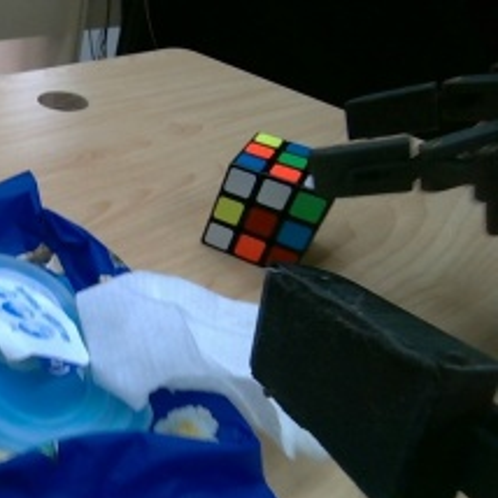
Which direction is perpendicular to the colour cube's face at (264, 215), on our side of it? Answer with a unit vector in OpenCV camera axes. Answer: x=-0.20, y=0.46, z=-0.86
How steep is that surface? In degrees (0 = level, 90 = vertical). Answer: 89 deg
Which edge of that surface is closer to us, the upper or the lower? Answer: upper
